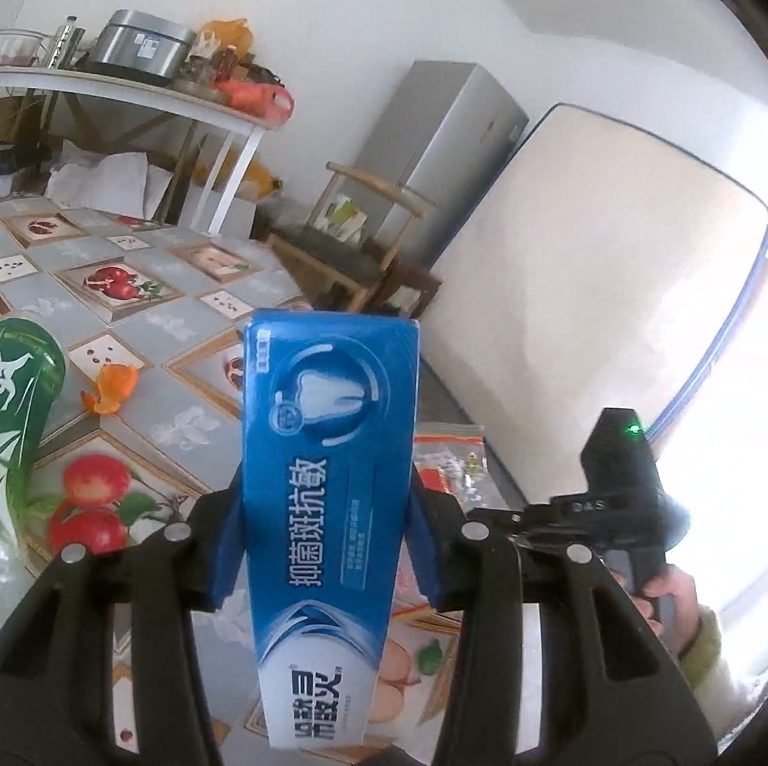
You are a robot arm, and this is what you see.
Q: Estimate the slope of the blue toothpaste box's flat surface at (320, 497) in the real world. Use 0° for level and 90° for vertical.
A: 61°.
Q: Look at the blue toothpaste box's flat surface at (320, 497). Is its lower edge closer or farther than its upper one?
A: Farther.
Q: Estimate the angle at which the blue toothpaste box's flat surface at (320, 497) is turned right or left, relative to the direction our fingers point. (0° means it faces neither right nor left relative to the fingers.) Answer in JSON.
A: {"direction": "right", "degrees": 3}
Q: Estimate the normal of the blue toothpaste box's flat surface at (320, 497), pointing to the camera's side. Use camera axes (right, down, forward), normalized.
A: (0.22, 0.07, -0.97)
